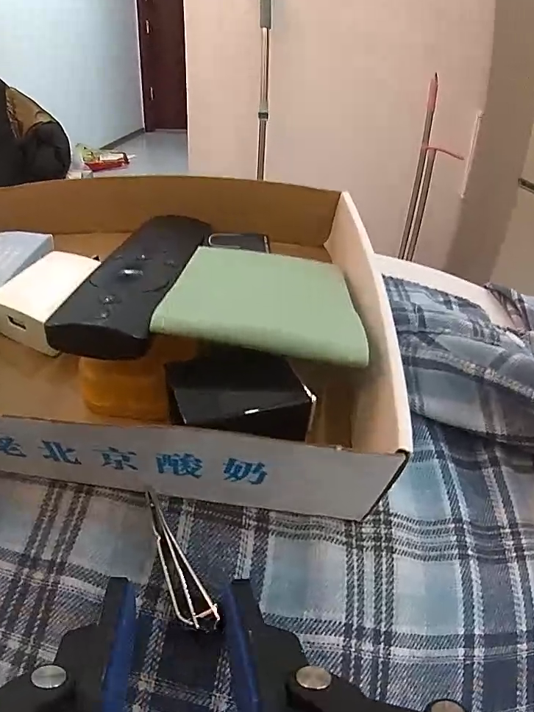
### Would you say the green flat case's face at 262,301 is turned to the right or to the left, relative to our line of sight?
Right

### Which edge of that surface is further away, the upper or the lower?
Upper

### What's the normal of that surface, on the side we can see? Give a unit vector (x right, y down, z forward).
x=0.12, y=-0.86, z=-0.49

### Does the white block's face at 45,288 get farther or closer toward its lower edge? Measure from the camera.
Closer

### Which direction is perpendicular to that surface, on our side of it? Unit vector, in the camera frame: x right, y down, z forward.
x=0.11, y=-0.74, z=-0.66

